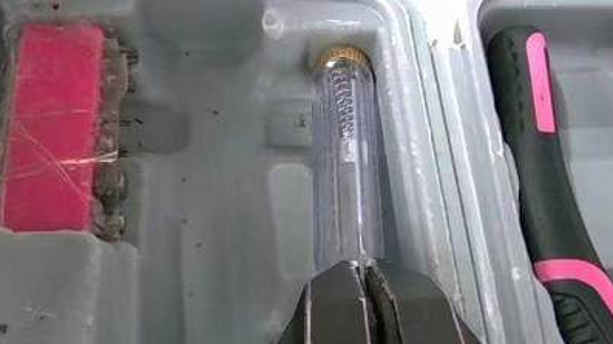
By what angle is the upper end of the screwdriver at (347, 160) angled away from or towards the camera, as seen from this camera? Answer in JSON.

{"direction": "away", "degrees": 31}

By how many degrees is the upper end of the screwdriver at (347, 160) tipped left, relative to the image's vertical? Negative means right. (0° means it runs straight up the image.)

1

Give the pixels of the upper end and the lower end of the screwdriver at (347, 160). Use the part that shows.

(344, 45) and (349, 270)

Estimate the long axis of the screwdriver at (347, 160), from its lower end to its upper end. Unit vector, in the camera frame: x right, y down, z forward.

[0.01, -0.88, 0.48]

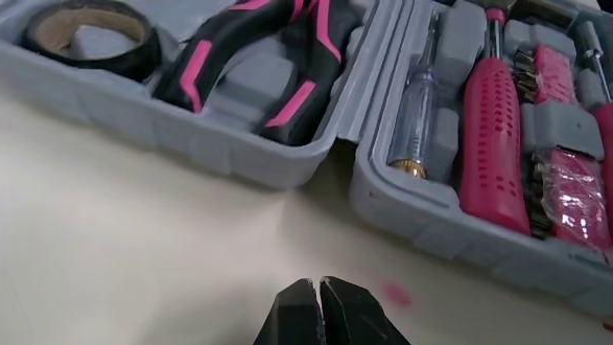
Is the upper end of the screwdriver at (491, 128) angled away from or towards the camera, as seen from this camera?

away

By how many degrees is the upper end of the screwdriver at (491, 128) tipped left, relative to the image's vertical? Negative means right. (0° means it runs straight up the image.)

-1

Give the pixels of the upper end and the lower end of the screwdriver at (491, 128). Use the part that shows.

(493, 8) and (490, 235)

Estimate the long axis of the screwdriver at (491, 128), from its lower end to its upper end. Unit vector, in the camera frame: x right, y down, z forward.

[0.27, -0.63, 0.73]

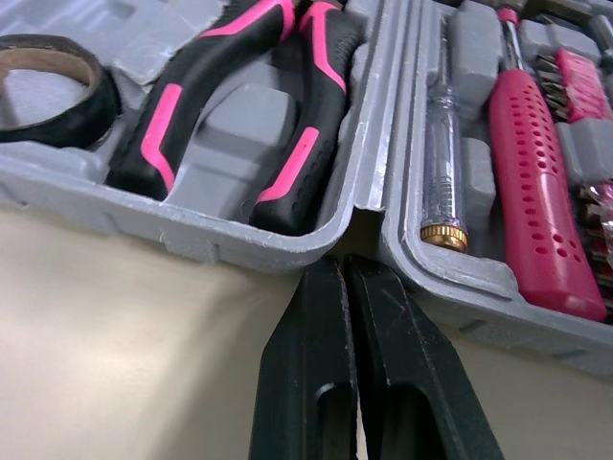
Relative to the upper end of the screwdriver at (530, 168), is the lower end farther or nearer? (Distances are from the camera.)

nearer

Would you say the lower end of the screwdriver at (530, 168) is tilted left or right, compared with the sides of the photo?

right

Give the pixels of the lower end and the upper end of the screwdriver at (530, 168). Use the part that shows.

(557, 322) and (501, 9)

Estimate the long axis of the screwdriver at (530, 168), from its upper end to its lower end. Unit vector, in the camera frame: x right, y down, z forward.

[-0.22, 0.79, -0.57]

